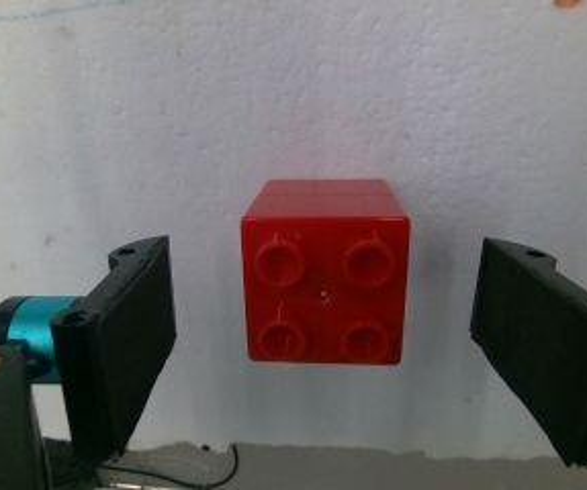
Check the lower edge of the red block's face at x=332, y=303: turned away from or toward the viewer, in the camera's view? away from the viewer
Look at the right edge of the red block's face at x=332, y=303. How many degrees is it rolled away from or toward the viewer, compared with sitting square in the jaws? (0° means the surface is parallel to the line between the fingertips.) toward the viewer by 5 degrees
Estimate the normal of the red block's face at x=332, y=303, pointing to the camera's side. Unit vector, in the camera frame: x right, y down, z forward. [-0.06, 0.29, -0.95]
